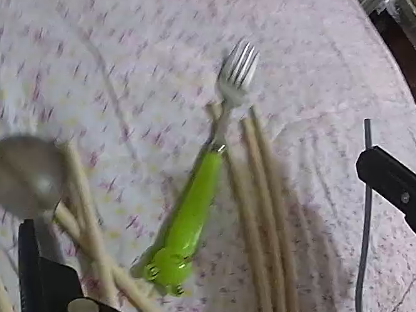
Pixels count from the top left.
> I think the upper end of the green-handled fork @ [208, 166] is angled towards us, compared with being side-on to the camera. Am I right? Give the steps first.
Ends: upper [245, 40]; lower [157, 287]
Axis, lower to upper (right, down, forward): [0.25, -0.67, 0.69]
Result: no
